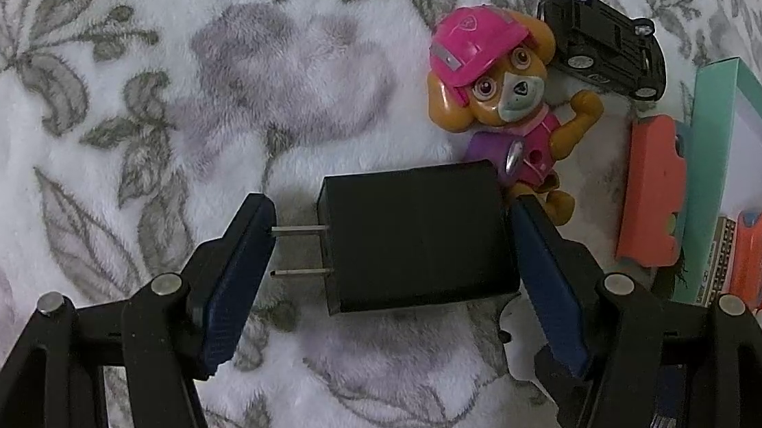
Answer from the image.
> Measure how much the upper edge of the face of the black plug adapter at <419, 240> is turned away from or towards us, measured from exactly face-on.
6 degrees towards us.
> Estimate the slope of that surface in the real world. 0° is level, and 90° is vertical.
11 degrees.
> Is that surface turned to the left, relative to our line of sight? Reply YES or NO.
NO
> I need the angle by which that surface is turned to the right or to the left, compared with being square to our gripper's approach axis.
8 degrees to the right.
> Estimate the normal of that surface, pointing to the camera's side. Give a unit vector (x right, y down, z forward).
x=0.12, y=0.04, z=-0.99
